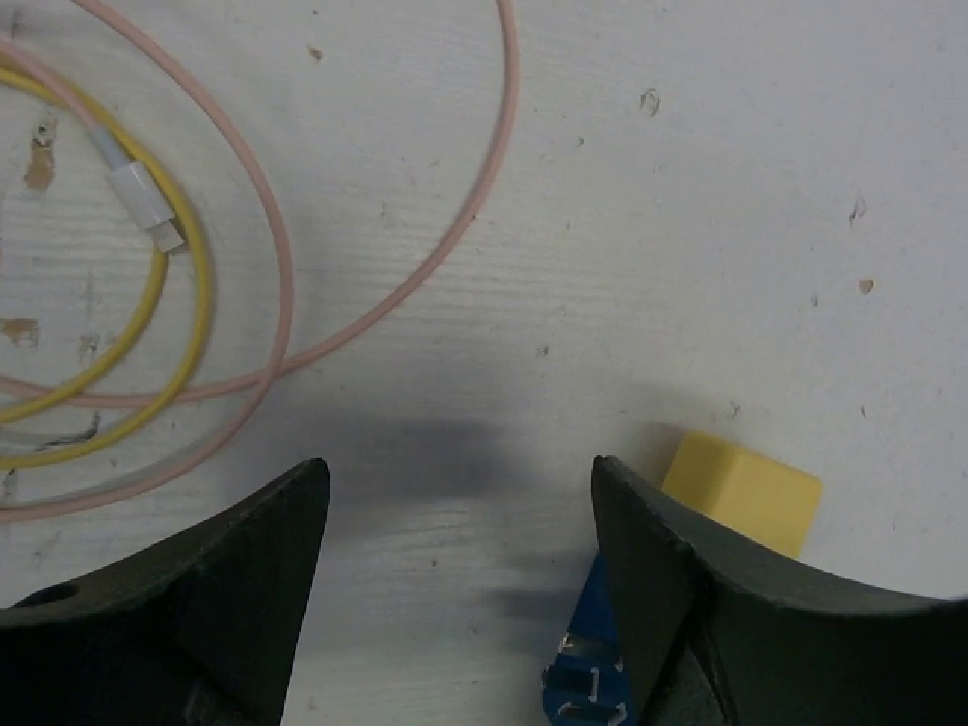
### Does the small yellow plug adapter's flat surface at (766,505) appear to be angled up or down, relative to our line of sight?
Down

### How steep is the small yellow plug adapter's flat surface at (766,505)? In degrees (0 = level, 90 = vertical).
3 deg

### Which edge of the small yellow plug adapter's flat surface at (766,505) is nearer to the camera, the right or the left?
The left edge

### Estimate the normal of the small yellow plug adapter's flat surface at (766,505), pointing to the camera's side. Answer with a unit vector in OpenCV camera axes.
(0.32, 0.08, -0.94)

